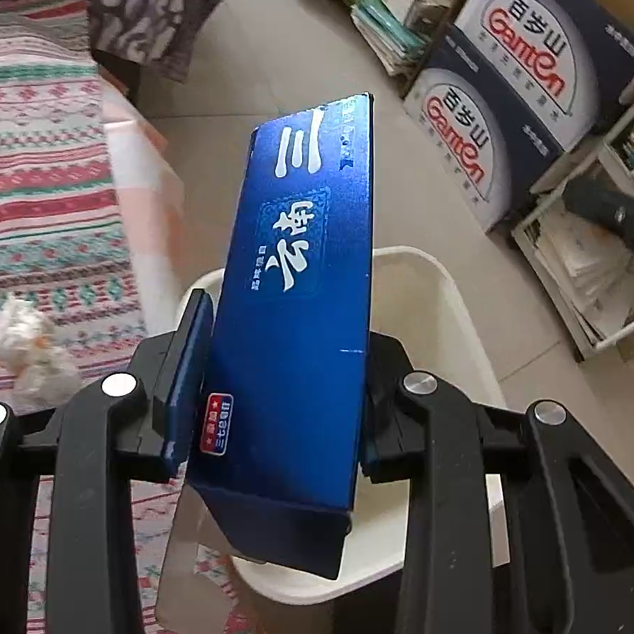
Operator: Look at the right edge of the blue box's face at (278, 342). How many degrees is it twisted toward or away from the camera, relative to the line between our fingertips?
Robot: 28° toward the camera
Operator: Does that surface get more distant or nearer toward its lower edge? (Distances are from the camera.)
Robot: Nearer
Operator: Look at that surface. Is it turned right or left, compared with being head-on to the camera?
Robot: Left
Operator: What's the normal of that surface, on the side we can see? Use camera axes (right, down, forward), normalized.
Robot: (-0.38, -0.30, -0.88)
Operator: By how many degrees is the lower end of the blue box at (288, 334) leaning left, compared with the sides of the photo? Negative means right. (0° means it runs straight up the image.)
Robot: 6
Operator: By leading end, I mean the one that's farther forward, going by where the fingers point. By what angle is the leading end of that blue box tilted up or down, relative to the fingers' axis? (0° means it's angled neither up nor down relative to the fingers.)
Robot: 42° up
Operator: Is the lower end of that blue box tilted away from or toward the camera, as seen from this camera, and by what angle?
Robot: 21° toward the camera
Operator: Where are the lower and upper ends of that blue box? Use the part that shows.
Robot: (260, 573) and (309, 90)
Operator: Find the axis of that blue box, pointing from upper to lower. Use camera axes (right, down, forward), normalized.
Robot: (-0.06, 0.95, -0.30)
